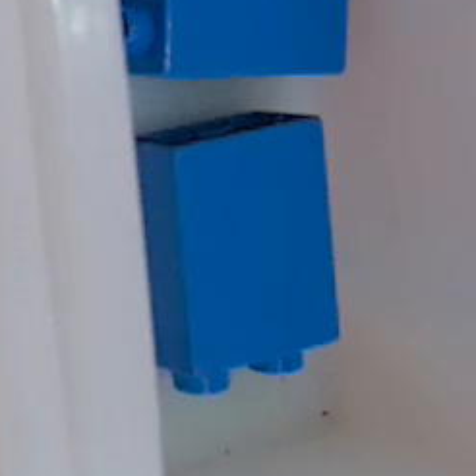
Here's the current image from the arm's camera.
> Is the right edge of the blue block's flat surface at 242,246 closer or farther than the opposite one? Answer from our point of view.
Farther
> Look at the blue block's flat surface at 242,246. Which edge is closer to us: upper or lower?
Upper
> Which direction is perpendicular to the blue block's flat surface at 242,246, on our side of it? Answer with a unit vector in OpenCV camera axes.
[0.65, 0.13, -0.75]
